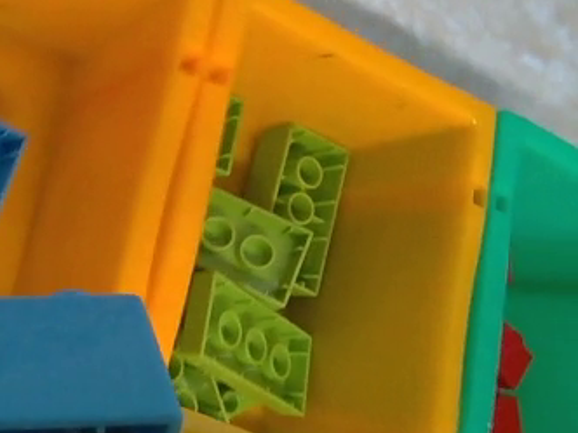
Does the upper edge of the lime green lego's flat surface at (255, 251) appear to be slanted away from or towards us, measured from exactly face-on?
Away
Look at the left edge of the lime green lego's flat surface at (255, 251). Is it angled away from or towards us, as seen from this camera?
Towards
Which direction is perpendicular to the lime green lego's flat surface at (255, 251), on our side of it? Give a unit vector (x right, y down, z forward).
[0.48, -0.18, -0.86]
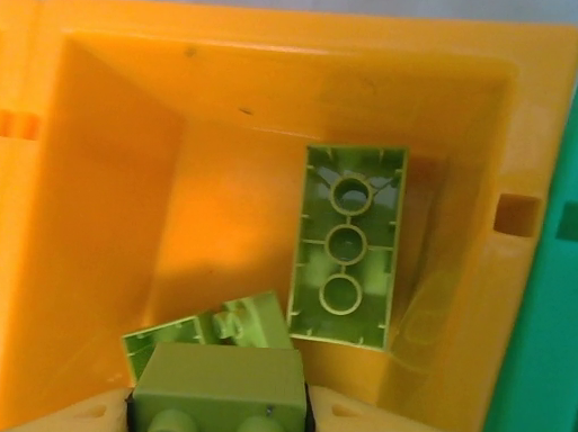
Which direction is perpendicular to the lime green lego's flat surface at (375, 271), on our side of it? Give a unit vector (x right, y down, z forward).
[-0.22, -0.07, -0.97]
